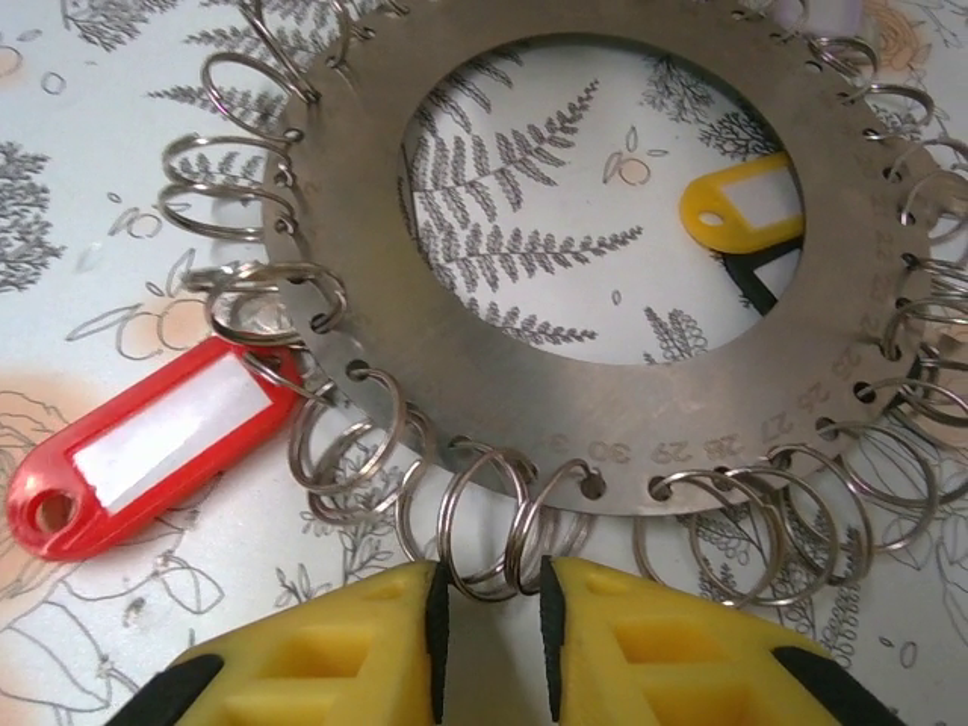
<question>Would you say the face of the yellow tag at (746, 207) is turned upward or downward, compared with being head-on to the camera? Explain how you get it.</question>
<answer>Normal (right, down, forward): x=-0.03, y=-0.44, z=-0.90
Result: Up.</answer>
